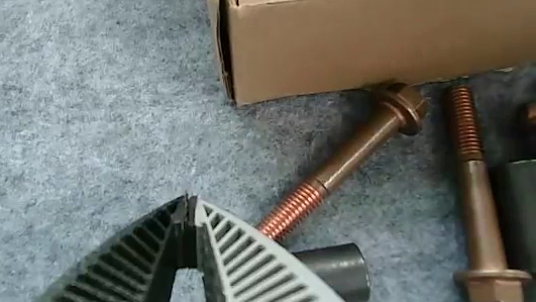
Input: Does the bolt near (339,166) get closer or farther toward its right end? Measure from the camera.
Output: Farther.
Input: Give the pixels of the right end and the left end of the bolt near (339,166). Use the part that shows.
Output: (419,91) and (264,236)
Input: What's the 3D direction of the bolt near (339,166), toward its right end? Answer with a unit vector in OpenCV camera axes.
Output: [0.72, -0.66, 0.20]
